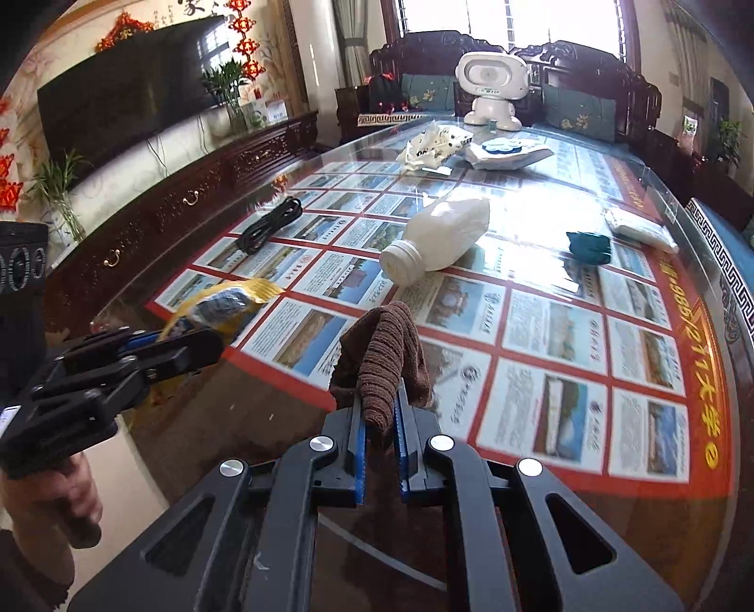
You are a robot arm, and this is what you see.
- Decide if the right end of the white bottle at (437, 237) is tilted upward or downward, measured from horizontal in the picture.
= upward
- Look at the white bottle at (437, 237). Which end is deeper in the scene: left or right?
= the right end
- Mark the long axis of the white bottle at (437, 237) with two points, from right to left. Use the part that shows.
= (488, 198) and (386, 277)
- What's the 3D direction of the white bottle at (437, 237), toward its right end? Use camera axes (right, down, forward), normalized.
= x=0.74, y=-0.62, z=0.26
